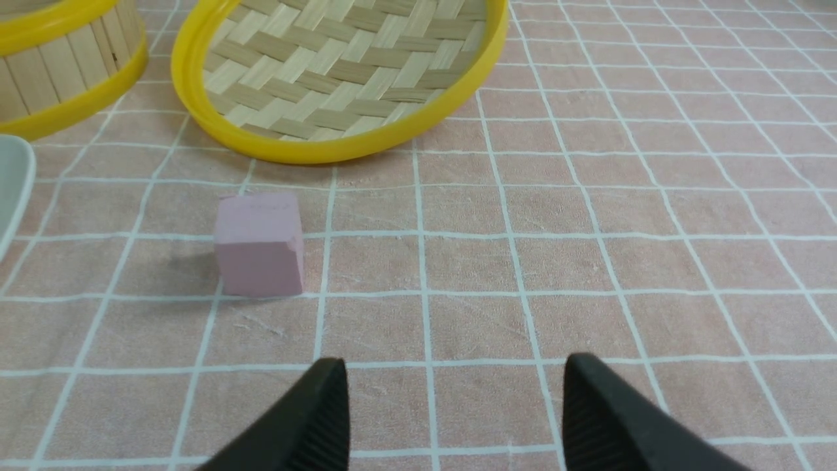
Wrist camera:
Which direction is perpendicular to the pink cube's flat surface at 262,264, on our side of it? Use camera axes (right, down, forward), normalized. (0.09, 0.67, -0.74)
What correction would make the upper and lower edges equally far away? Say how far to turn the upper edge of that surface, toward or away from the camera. Turn it 45 degrees away from the camera.
